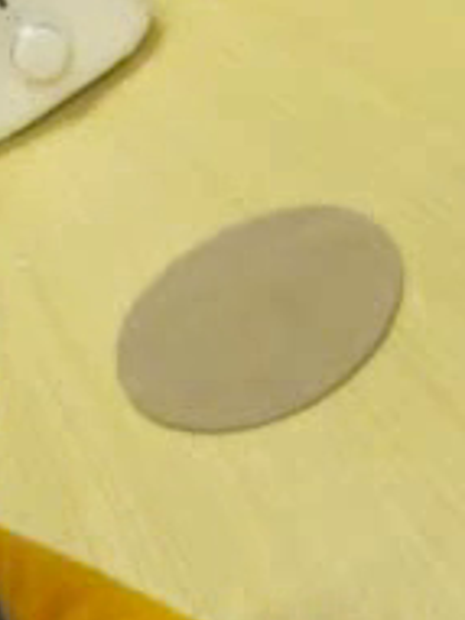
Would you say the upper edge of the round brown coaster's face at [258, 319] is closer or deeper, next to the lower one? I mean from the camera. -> deeper
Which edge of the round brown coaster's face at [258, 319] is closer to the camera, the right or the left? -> right
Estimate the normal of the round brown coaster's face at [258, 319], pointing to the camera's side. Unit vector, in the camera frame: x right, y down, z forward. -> x=-0.38, y=-0.69, z=-0.62
